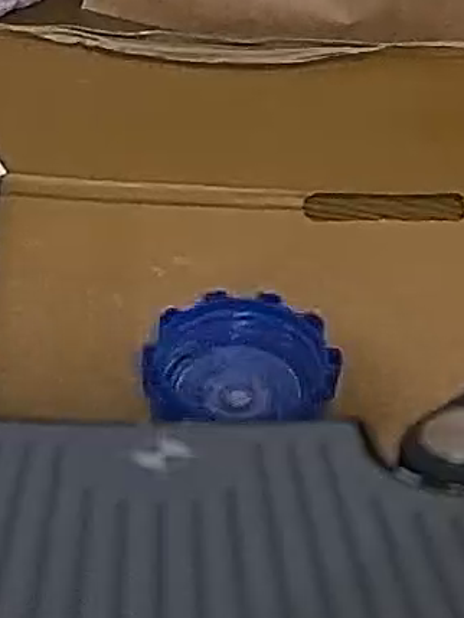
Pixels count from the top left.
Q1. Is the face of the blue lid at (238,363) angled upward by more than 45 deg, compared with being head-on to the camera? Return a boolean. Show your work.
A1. Normal (right, down, forward): [0.13, -0.62, -0.77]
Result: false

